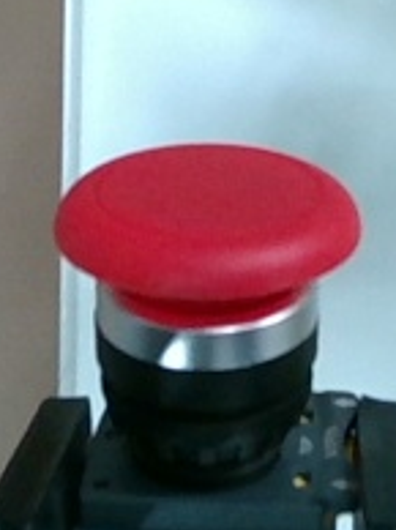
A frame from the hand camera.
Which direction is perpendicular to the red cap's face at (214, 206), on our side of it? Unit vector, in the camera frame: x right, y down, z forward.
[0.02, -0.85, -0.53]

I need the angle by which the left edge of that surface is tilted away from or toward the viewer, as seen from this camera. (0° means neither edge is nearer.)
3 degrees toward

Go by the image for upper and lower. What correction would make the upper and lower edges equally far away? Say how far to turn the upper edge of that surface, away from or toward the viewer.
turn it 61 degrees toward the viewer

